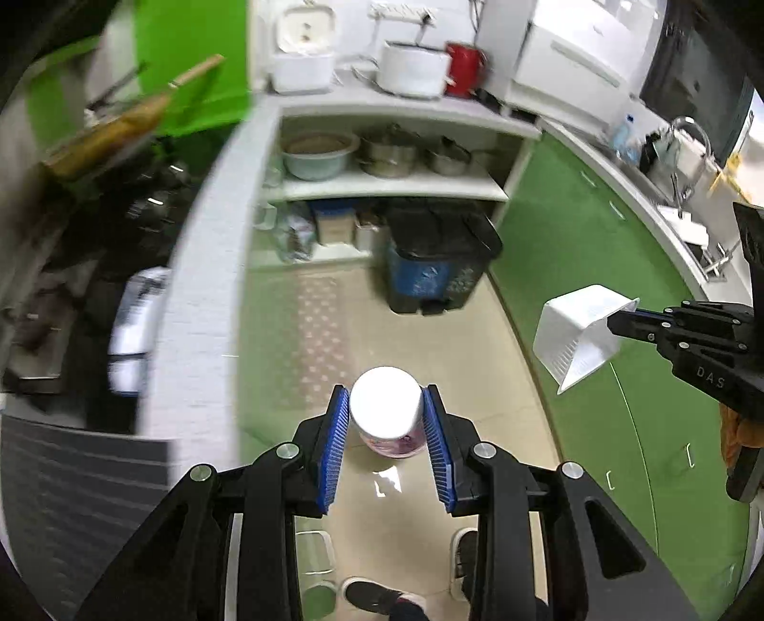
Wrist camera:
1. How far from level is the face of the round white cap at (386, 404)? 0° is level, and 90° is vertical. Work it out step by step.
Normal (right, down, forward): x=0.02, y=-0.43, z=-0.90
Up: x=0.12, y=-0.57, z=-0.81
Result: 11 degrees.
